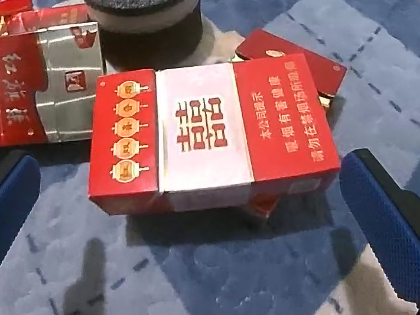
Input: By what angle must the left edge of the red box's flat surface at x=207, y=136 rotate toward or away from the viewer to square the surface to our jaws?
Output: turn it 4 degrees toward the viewer
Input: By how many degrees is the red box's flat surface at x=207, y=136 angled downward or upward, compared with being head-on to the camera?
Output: 31 degrees up
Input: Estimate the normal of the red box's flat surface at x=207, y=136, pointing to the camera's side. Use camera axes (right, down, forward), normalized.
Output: (-0.01, -0.47, -0.88)
